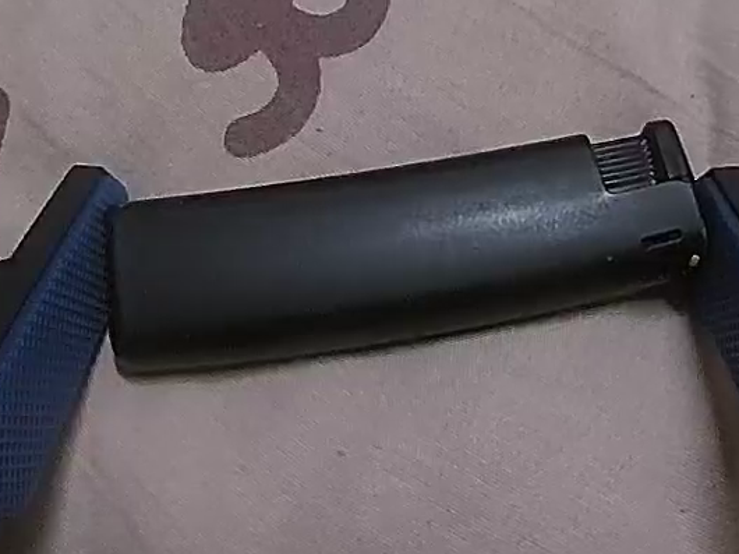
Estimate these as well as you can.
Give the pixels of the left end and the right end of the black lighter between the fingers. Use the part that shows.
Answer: column 104, row 299 and column 697, row 193
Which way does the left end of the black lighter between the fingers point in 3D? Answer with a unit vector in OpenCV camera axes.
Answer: [-0.98, 0.18, 0.01]
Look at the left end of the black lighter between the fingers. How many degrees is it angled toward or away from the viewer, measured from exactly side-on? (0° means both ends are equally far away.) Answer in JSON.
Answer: {"direction": "toward", "degrees": 2}
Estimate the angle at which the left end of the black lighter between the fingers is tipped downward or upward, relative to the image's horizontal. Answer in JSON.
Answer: {"direction": "down", "degrees": 10}
